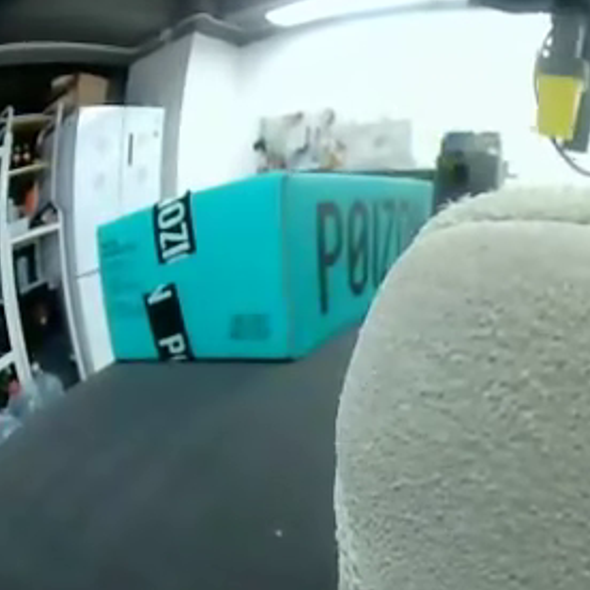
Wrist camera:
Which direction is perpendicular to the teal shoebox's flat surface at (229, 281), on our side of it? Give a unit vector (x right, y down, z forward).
(-0.51, 0.22, -0.83)
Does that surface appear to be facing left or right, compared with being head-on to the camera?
left
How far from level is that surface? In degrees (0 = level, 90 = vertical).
89°
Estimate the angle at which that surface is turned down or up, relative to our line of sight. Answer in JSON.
{"direction": "down", "degrees": 15}
